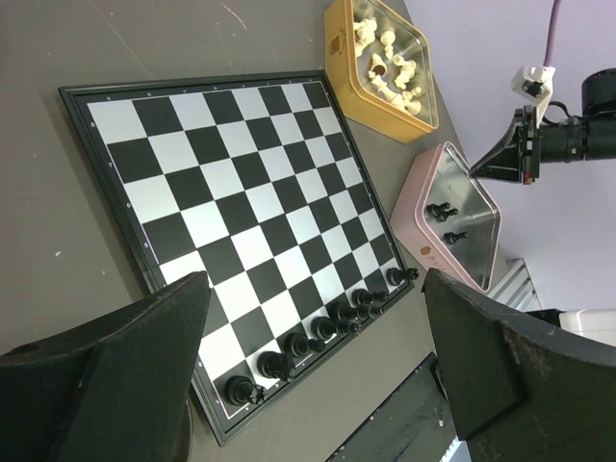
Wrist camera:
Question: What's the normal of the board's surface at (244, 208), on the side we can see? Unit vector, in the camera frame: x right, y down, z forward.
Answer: x=0.61, y=-0.23, z=-0.76

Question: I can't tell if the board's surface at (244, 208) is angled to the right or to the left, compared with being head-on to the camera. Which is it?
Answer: To the right

